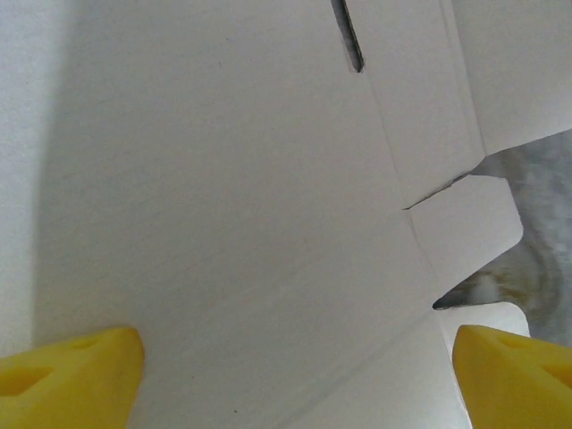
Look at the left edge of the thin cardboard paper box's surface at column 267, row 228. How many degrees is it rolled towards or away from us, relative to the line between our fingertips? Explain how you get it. Normal (right, down, forward): (0.39, 0.08, -0.92)
Line between the fingertips: (1.00, 0.00, -0.03)
Result: towards us by 25 degrees
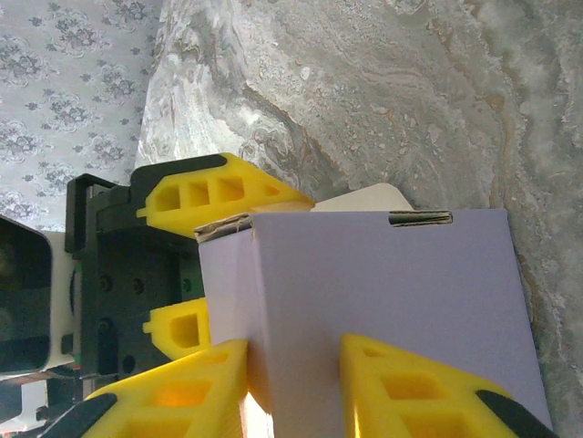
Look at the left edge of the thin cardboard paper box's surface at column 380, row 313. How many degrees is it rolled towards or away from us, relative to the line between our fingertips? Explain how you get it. Normal (right, down, forward): (0.58, -0.18, -0.80)
Line between the fingertips: (1.00, -0.02, -0.01)
Result: towards us by 36 degrees
